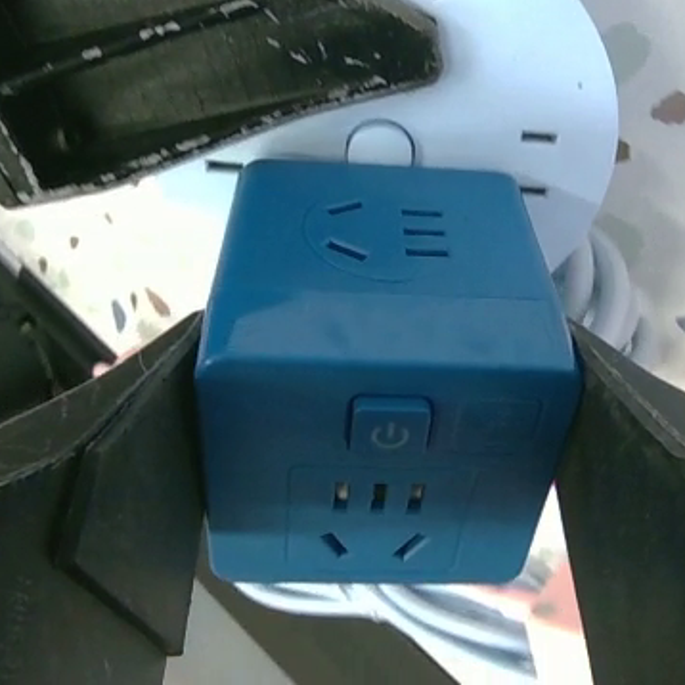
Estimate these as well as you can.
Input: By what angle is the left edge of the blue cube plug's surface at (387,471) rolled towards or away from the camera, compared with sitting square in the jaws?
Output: Towards the camera by 3°
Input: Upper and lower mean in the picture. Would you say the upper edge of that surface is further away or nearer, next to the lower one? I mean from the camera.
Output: Nearer
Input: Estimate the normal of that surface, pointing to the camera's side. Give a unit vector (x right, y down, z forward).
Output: [-0.01, 0.63, -0.78]
